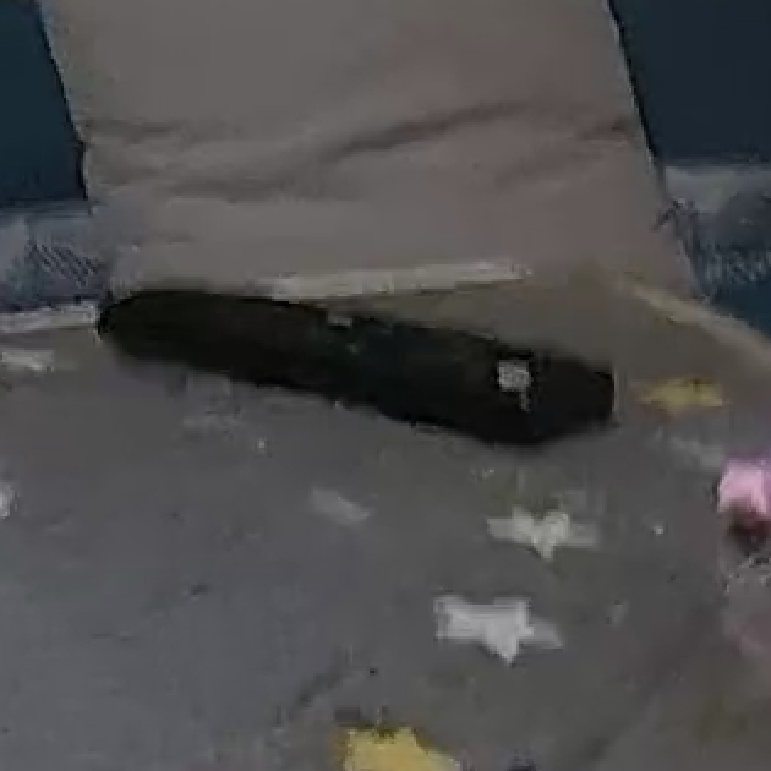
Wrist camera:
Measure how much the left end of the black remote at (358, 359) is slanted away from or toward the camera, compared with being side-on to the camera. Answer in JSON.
{"direction": "away", "degrees": 42}
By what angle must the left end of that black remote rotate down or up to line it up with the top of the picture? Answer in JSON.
{"turn": "down", "degrees": 12}
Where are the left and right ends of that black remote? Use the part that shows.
(99, 310) and (613, 420)
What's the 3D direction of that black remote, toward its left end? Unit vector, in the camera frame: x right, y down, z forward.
x=-0.76, y=-0.15, z=0.64
